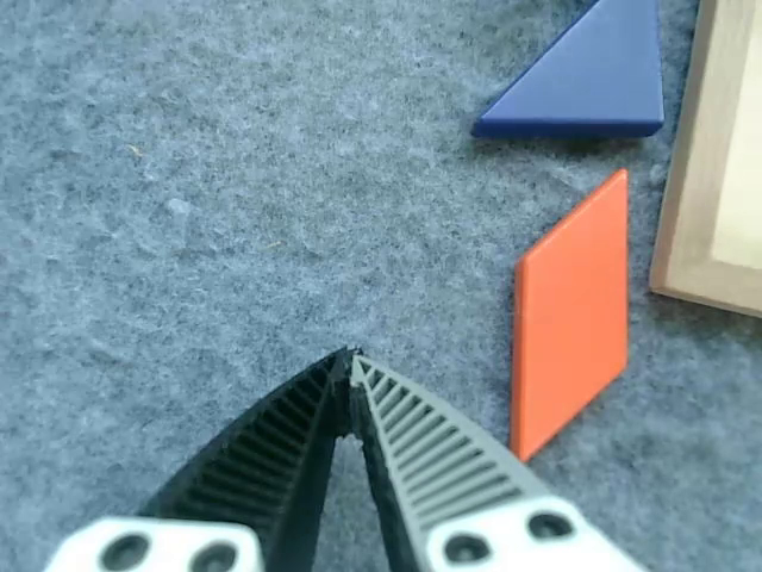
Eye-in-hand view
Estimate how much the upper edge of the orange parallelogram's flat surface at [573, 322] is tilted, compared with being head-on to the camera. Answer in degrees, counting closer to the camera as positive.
-1
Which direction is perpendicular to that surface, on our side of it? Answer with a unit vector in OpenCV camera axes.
x=0.03, y=-0.07, z=-1.00
